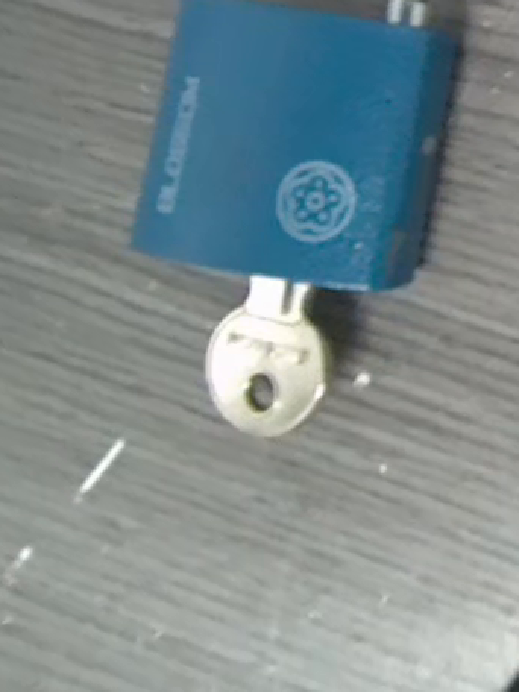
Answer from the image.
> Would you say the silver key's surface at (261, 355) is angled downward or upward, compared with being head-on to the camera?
Down.
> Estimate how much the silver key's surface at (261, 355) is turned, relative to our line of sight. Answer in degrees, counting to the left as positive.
41
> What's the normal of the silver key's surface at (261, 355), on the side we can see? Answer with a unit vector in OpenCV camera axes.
[-0.65, 0.16, -0.75]
